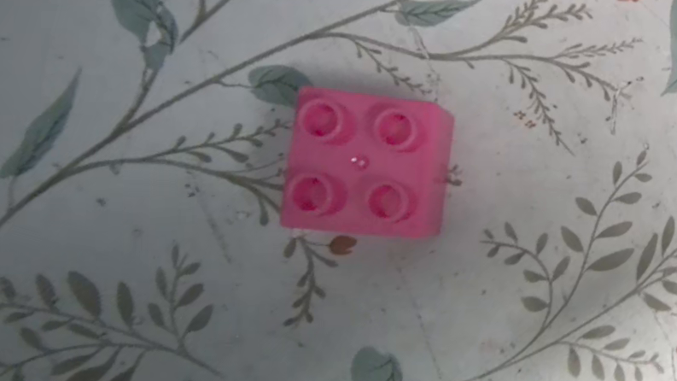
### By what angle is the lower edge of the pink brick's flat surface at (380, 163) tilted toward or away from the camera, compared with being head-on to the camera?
Toward the camera by 3°.

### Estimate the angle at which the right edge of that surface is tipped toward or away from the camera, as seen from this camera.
Toward the camera by 15°.

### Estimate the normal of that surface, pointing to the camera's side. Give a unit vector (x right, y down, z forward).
(-0.31, -0.02, -0.95)

